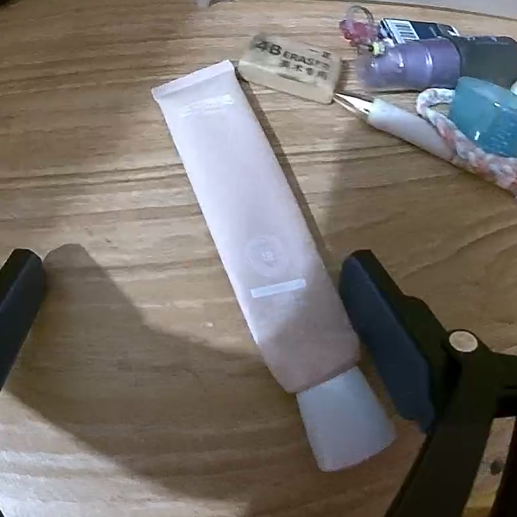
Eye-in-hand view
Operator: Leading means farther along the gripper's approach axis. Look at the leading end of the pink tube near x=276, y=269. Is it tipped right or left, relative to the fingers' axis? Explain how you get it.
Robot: Ends: upper x=189, y=72; lower x=356, y=465
Axis, lower to upper (right, down, forward): (-0.37, -0.88, 0.29)
Fingers: (-0.16, -0.52, 0.84)
Result: left
